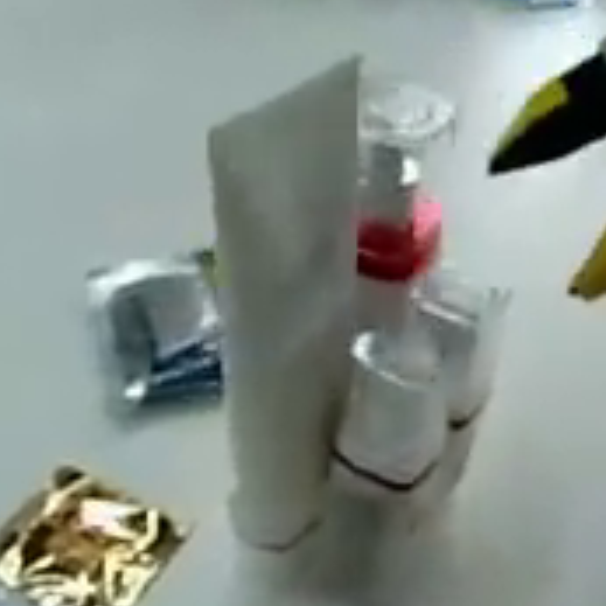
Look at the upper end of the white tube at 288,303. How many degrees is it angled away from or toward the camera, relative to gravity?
away from the camera by 4 degrees
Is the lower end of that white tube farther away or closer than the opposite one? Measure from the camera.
farther away
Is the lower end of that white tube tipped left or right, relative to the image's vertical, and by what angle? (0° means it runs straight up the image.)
left by 1 degree
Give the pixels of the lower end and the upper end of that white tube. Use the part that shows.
281,549 and 289,58
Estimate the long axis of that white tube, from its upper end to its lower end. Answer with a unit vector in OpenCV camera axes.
[-0.03, 0.82, 0.57]
